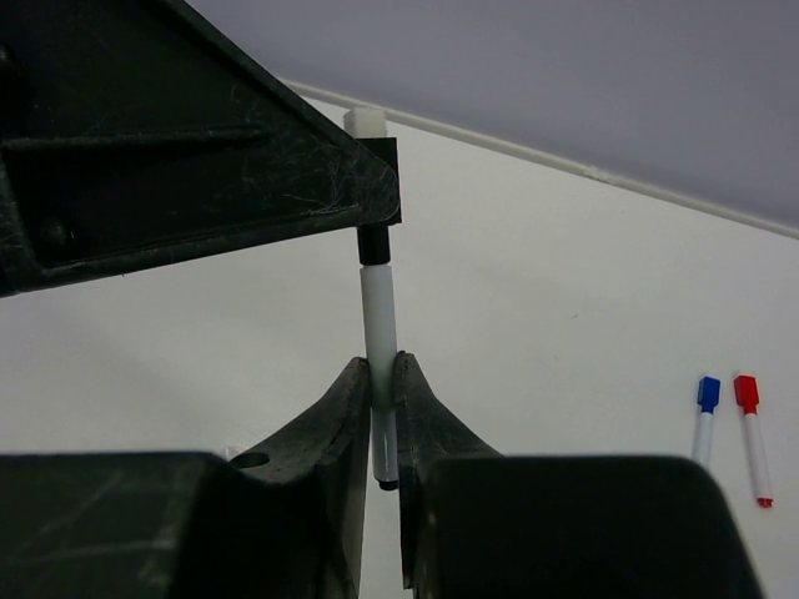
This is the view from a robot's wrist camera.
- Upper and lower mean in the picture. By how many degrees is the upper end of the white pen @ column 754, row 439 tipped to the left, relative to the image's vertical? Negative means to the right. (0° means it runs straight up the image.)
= 9
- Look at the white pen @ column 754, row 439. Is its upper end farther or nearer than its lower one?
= Farther
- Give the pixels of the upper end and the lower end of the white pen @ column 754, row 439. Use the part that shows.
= column 744, row 375 and column 765, row 507
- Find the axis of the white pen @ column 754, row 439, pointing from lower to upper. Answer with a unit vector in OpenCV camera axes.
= x=0.21, y=-0.84, z=0.50
